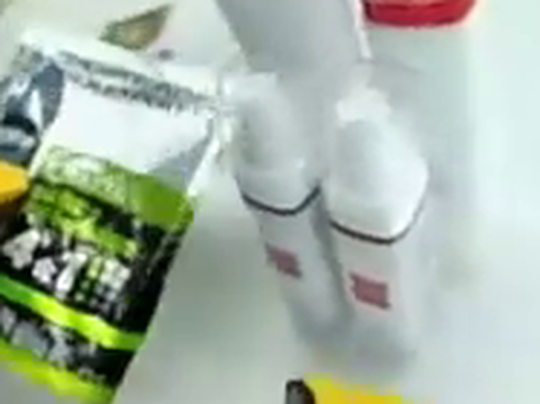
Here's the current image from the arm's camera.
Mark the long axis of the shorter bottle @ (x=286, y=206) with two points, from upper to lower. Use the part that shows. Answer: (x=243, y=80) and (x=319, y=335)
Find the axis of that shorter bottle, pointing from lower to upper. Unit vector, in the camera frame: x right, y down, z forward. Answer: (-0.26, -0.71, -0.65)
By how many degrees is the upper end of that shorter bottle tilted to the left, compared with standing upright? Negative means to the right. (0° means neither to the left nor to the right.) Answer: -2
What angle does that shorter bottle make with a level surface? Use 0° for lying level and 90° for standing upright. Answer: 85°
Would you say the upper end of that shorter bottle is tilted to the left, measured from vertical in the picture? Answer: yes
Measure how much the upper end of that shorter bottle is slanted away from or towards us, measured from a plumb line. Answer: 5° away
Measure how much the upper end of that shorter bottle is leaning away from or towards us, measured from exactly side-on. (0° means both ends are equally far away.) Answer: 44° towards
